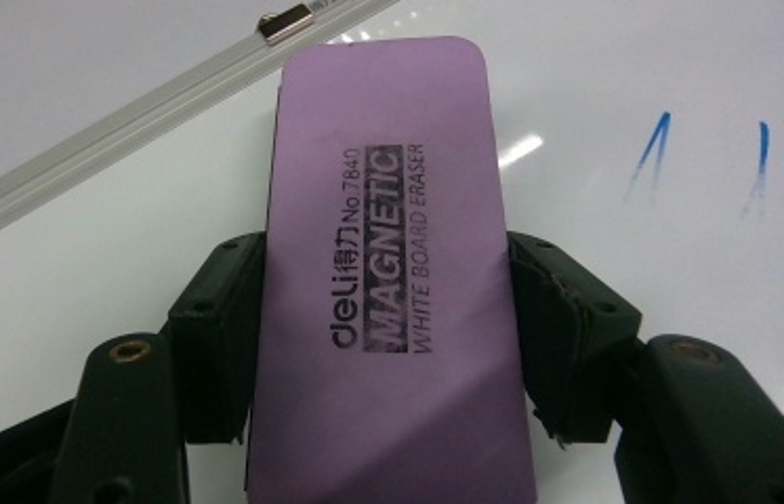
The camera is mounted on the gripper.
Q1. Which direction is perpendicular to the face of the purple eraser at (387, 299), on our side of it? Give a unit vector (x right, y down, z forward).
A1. x=0.05, y=-0.29, z=-0.96

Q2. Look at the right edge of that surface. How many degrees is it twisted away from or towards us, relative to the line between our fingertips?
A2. towards us by 4 degrees

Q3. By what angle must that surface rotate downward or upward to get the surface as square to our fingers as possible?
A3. turn it downward by 35 degrees

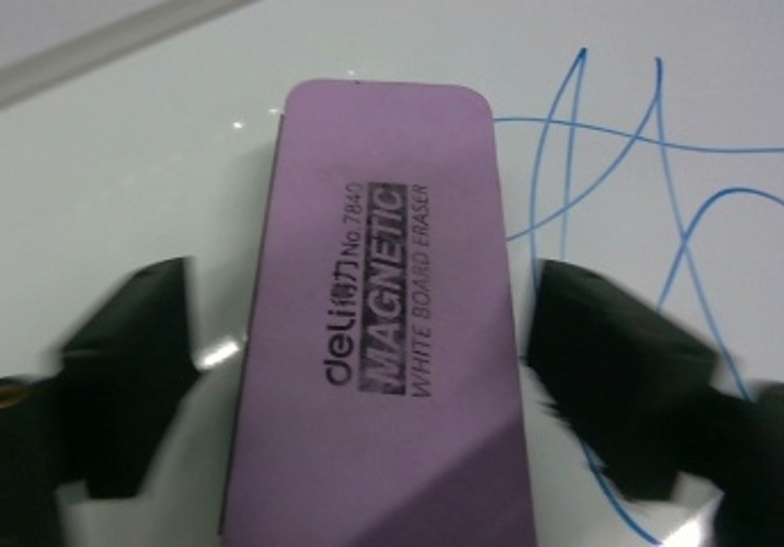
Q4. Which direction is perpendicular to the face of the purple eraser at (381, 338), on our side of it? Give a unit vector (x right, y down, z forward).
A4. x=0.14, y=-0.40, z=-0.90

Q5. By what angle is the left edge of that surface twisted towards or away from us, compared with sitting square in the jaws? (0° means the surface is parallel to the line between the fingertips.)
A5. 0 degrees

